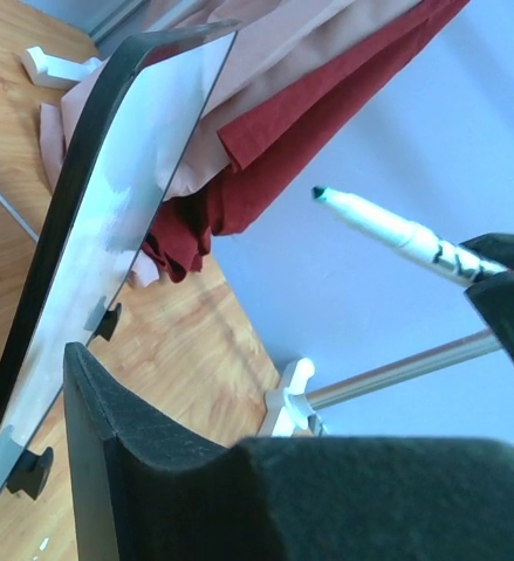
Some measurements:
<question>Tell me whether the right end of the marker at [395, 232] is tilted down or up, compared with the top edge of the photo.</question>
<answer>down</answer>
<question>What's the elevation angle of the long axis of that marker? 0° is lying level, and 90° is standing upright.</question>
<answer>24°</answer>
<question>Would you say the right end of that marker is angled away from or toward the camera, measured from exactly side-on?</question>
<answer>away from the camera</answer>
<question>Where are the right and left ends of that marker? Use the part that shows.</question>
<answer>[494, 282] and [312, 189]</answer>
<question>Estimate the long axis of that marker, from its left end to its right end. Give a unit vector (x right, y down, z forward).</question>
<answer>[0.77, 0.40, 0.49]</answer>
